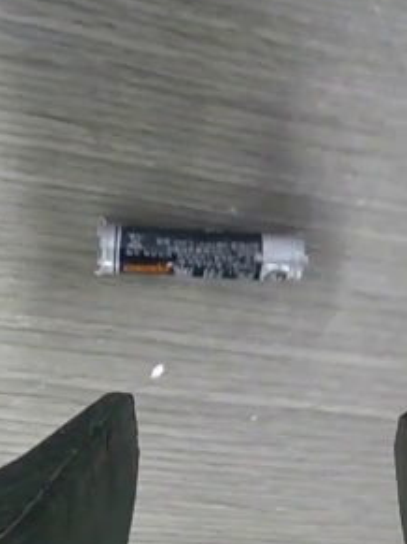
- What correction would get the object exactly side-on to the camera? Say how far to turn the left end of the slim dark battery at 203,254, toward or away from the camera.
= Turn it 4 degrees away from the camera
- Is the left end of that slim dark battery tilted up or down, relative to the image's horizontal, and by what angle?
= 2 degrees up
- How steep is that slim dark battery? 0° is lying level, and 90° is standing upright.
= 0 degrees
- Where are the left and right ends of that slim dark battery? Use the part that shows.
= 98,250 and 305,258
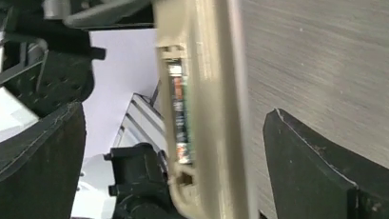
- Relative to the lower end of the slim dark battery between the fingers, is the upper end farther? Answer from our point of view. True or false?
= False
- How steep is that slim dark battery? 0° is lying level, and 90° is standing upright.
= 20 degrees
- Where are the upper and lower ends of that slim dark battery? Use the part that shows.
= 176,59 and 184,164
